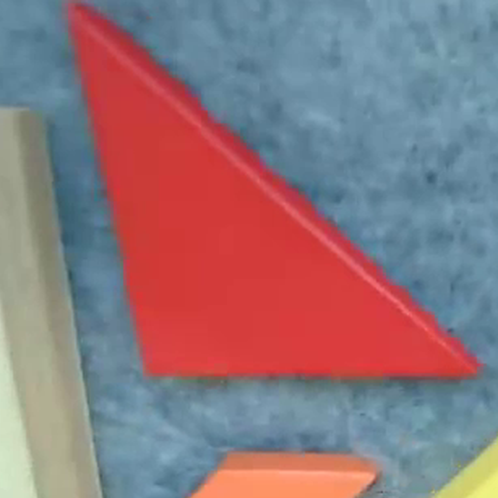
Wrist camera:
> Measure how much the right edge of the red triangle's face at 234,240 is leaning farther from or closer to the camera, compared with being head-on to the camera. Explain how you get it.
Normal (right, down, forward): x=-0.33, y=0.22, z=-0.92
Result: Closer by 21°
